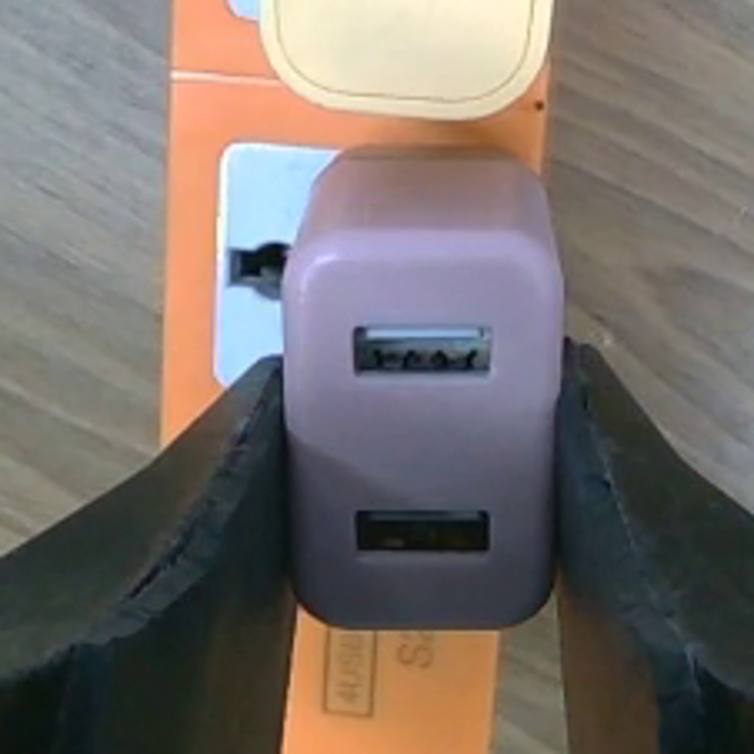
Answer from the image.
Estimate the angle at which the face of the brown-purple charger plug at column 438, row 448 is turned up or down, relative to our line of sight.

Down by 23°.

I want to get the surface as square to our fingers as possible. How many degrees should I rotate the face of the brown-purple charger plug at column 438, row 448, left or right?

0°.

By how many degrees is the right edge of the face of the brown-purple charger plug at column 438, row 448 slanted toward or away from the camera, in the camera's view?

Toward the camera by 2°.

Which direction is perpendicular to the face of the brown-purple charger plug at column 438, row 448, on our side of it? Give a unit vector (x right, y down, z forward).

(-0.08, 0.34, -0.94)

